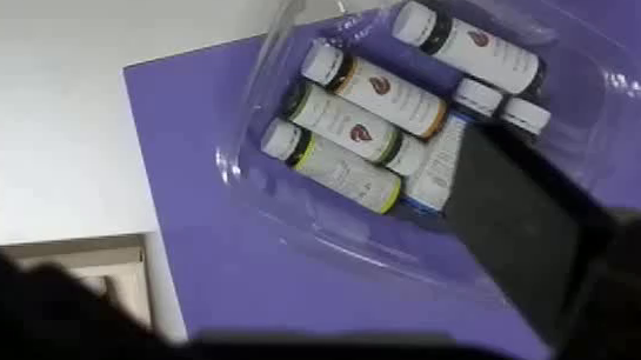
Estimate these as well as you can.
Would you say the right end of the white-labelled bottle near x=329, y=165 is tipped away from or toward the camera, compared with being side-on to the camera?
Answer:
away
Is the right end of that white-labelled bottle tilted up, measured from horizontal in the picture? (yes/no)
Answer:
no
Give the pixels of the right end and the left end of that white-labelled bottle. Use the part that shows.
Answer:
x=397, y=200 and x=265, y=132
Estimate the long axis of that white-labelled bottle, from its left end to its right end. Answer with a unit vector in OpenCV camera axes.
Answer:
x=0.86, y=0.44, z=0.25
